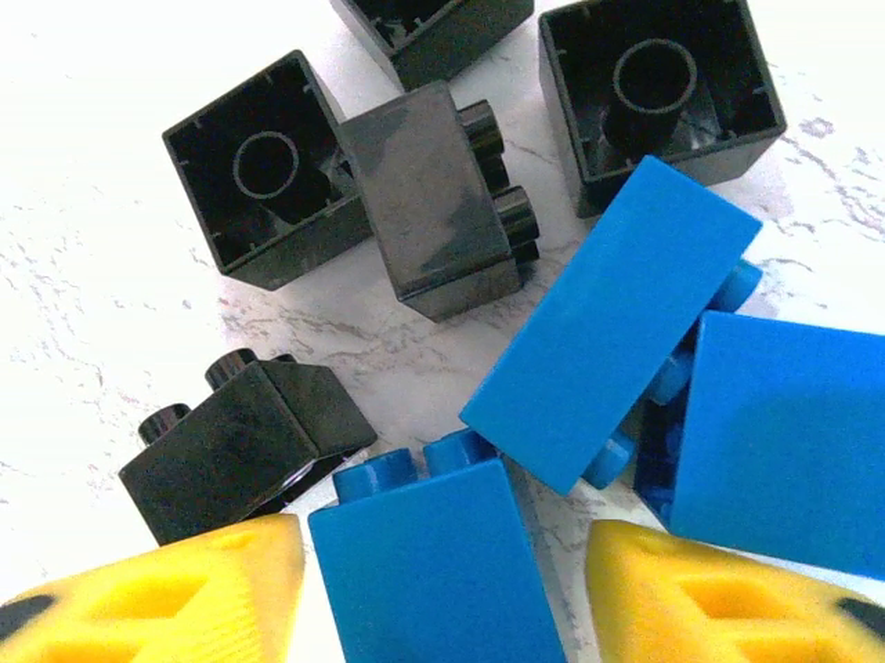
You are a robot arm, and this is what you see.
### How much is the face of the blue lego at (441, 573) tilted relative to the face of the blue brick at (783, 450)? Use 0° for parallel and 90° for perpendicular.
1°

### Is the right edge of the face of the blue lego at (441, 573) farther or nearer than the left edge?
Nearer

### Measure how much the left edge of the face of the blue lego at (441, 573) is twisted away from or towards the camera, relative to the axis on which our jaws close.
11° away

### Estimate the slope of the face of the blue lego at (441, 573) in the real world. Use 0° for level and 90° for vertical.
2°

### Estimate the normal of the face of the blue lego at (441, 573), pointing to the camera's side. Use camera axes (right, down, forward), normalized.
x=-0.19, y=-0.13, z=-0.97

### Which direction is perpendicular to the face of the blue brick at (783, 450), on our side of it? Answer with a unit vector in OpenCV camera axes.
x=-0.19, y=-0.10, z=-0.98

